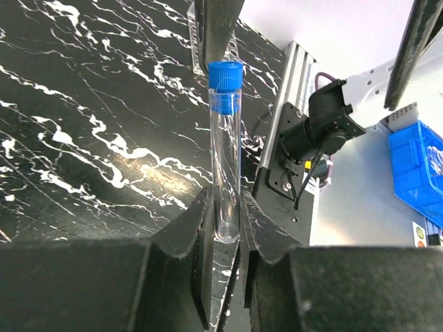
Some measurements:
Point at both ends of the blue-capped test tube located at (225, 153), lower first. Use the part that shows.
(227, 242) and (224, 61)
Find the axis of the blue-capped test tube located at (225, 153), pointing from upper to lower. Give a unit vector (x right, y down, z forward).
x=0.02, y=0.87, z=0.49
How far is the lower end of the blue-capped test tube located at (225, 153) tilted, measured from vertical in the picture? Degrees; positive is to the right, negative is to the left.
1
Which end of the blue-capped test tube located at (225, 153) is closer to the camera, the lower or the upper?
The upper end.
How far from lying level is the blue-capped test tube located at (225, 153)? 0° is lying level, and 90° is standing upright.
43°.
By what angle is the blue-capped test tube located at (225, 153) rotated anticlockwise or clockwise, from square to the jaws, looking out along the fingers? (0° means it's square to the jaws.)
1° anticlockwise.
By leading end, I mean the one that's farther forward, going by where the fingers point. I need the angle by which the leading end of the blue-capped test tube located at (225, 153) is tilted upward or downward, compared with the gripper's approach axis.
69° upward.
